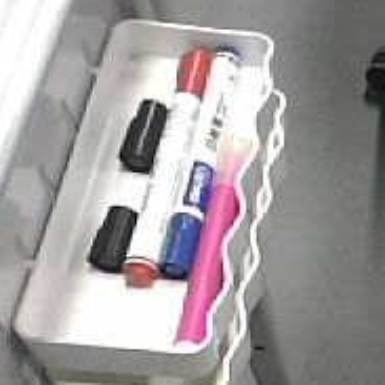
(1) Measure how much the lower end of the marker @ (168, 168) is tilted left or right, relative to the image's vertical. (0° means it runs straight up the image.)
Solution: 16 degrees left.
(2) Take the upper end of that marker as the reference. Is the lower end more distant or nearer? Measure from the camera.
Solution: Nearer.
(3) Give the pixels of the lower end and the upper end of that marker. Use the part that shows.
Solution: (135, 286) and (201, 48)
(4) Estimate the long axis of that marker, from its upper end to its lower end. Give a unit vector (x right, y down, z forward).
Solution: (-0.21, 0.78, -0.58)
